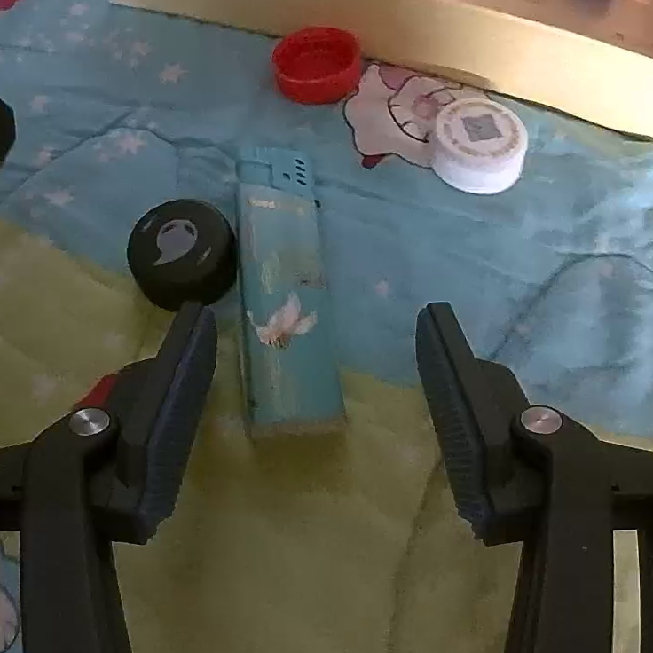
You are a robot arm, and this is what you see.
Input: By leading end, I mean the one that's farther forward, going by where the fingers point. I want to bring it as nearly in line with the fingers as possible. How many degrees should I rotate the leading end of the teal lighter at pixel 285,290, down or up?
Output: Turn it down by 33 degrees.
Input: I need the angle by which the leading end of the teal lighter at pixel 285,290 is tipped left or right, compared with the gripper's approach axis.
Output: Left by 7 degrees.
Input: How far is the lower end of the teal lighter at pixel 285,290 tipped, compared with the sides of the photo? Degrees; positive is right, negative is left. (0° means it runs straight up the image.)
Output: 4
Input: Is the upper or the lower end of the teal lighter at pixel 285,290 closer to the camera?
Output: Lower.
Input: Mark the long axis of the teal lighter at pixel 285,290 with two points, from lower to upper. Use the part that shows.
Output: 297,433 and 275,145
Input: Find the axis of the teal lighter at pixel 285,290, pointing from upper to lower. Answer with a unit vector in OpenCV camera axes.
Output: [0.10, 0.89, -0.44]
